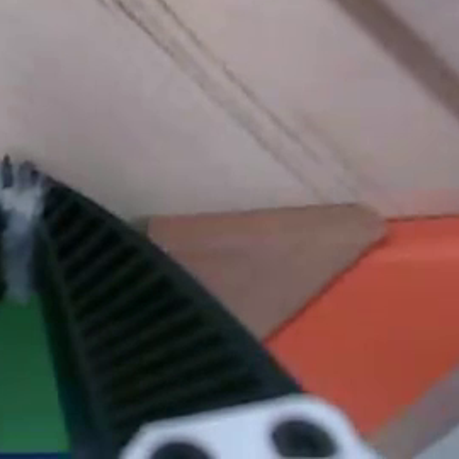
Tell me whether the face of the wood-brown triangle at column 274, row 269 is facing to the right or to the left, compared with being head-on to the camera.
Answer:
Right.
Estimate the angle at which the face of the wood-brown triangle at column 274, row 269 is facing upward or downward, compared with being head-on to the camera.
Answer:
39° down.
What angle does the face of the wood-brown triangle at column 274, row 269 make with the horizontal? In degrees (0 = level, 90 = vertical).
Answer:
6°.
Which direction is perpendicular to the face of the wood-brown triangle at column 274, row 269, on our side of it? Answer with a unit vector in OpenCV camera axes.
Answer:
[0.19, 0.58, -0.79]
